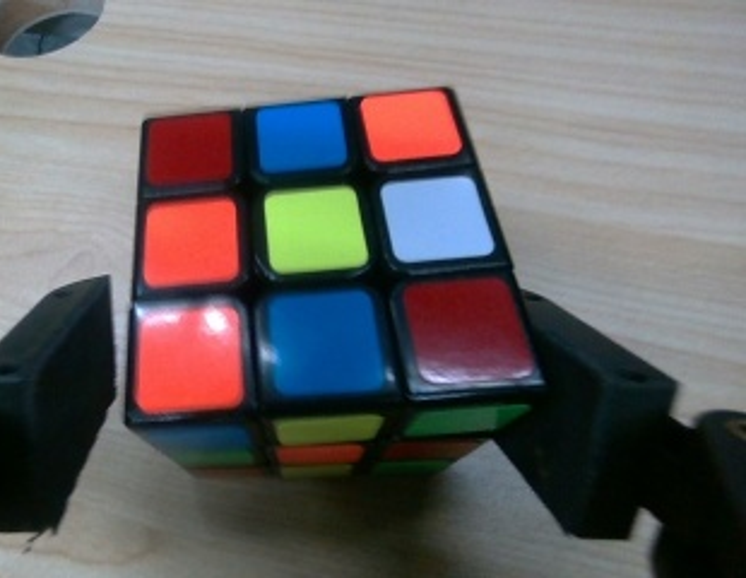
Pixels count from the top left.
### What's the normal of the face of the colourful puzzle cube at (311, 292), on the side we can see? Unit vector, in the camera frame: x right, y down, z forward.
x=0.14, y=-0.44, z=-0.89

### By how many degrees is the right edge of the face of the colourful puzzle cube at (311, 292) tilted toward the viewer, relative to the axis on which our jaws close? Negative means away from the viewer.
6

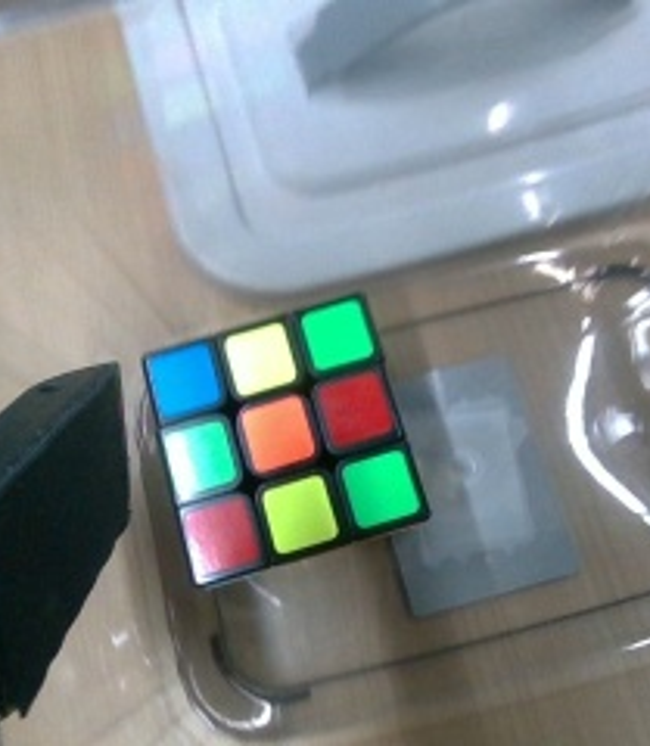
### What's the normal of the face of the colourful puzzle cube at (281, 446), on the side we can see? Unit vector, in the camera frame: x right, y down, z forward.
x=-0.07, y=-0.24, z=-0.97

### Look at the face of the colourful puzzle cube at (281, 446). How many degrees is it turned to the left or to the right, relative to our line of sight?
to the left by 8°

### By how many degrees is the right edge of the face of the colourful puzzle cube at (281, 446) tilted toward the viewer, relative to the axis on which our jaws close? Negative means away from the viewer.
4

